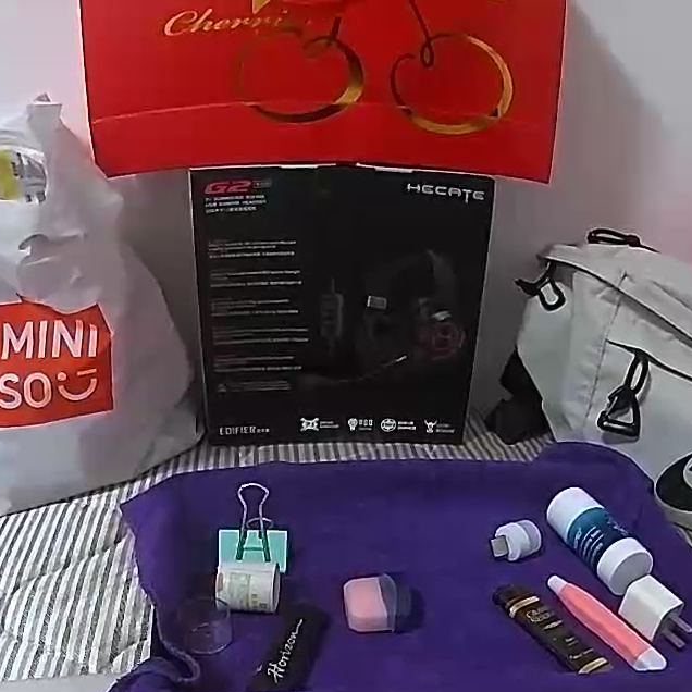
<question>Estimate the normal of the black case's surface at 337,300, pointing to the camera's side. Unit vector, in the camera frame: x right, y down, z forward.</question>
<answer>(0.11, 0.32, -0.94)</answer>
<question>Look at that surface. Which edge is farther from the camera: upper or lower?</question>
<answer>lower</answer>
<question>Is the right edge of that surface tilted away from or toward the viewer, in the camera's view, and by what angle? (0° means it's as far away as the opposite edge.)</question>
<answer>6° away</answer>
